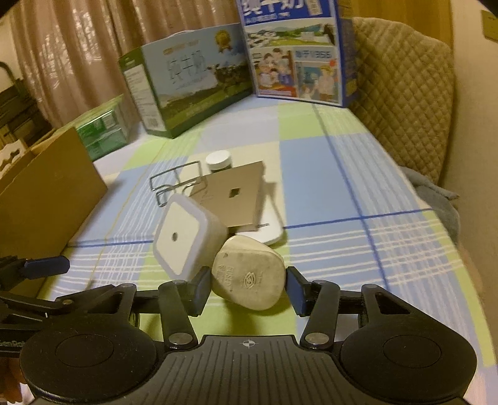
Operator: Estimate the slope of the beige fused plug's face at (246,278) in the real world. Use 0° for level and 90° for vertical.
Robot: 44 degrees.
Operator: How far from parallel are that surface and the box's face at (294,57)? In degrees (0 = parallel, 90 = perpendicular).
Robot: 57 degrees.
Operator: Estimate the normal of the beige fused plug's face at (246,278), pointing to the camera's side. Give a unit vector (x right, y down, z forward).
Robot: (-0.12, -0.05, -0.99)
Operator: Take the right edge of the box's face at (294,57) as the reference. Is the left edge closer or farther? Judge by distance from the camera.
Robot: Farther.
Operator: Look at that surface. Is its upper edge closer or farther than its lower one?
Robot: Closer.
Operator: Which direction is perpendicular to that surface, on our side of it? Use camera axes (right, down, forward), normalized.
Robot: (-0.62, 0.60, -0.50)
